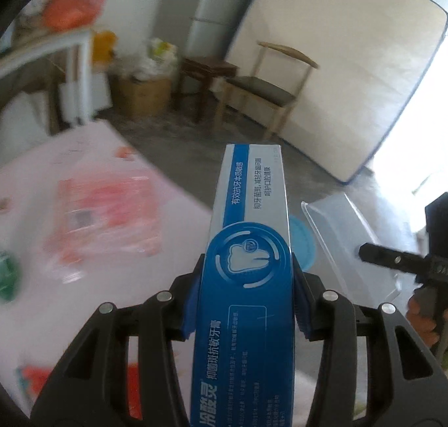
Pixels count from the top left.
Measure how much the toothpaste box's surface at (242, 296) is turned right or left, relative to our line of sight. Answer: 1° left
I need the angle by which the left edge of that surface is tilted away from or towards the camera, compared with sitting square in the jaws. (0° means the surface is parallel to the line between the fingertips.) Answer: 0°
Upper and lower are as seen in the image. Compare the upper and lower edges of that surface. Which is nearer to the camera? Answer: Lower
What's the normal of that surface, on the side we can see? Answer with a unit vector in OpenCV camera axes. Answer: [-0.09, -0.61, -0.79]
